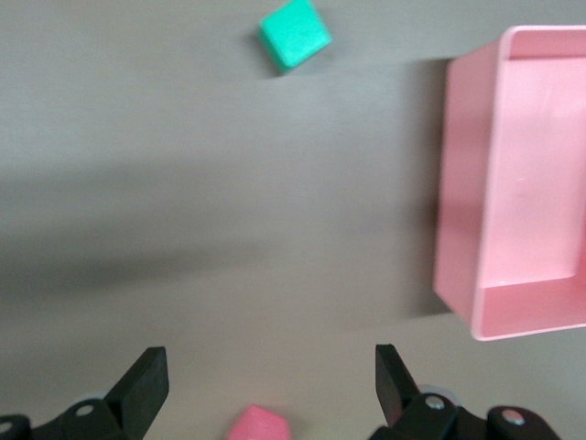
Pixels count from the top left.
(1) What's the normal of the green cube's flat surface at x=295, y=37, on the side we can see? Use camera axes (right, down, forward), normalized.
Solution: (0.15, 0.25, -0.96)
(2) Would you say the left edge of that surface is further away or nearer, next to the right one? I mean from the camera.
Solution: Nearer.
